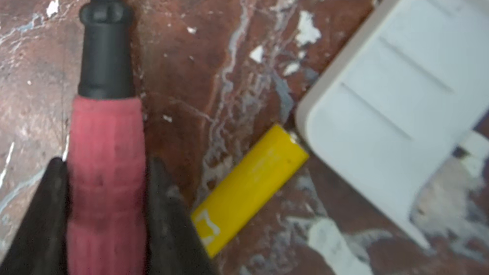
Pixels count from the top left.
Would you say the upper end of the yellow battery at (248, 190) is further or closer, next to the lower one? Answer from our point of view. Closer
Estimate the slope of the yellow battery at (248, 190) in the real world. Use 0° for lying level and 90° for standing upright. 1°
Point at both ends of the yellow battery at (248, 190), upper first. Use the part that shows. (295, 138) and (200, 243)
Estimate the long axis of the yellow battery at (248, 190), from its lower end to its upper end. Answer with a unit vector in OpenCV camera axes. x=0.69, y=-0.72, z=-0.09
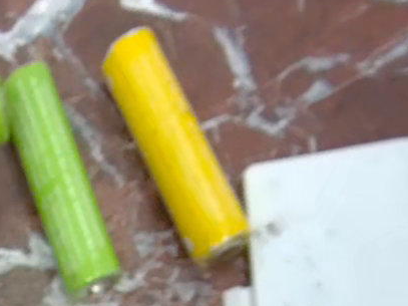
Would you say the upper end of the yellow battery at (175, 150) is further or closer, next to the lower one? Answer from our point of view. Further
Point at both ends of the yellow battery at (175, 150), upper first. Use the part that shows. (120, 38) and (227, 255)
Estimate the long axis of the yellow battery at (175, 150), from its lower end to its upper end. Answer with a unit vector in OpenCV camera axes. x=-0.49, y=-0.80, z=0.35
